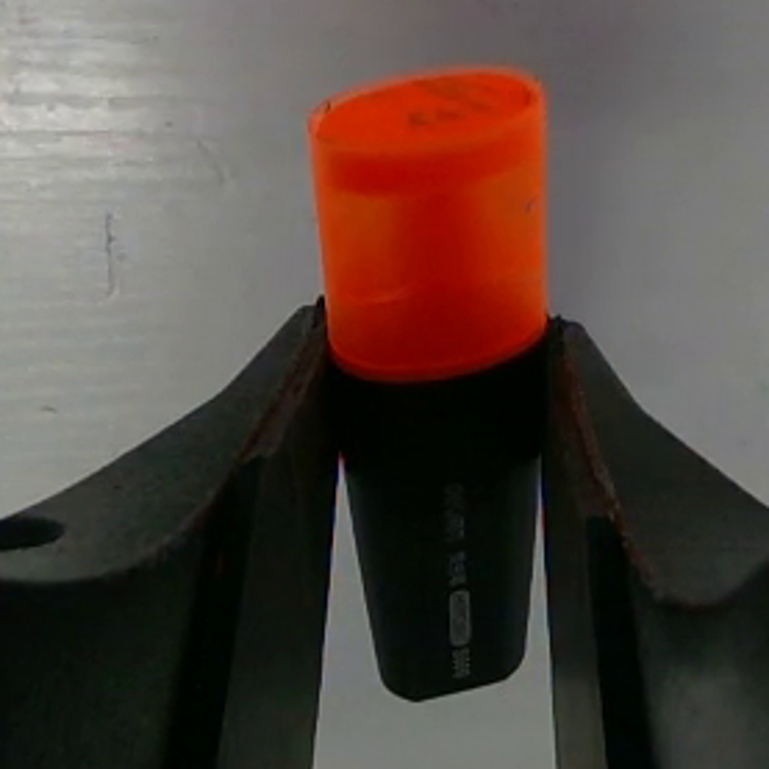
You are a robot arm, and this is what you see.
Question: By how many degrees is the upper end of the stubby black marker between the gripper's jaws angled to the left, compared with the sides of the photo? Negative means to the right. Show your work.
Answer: Ends: upper column 427, row 71; lower column 458, row 696
Result: 3

